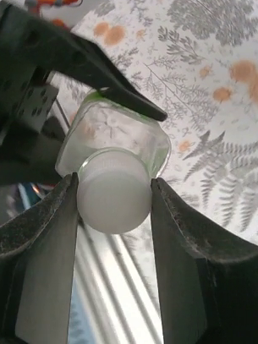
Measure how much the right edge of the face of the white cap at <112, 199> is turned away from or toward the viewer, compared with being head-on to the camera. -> 0 deg
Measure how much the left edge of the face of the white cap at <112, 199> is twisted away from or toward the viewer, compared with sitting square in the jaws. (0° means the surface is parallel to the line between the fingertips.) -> 1 deg toward
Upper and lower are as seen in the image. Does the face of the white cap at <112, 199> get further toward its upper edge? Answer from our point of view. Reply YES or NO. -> NO
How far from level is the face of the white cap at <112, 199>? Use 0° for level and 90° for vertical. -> 50 deg
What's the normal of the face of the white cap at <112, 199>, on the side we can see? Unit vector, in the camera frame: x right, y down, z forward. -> [0.05, 0.37, -0.93]
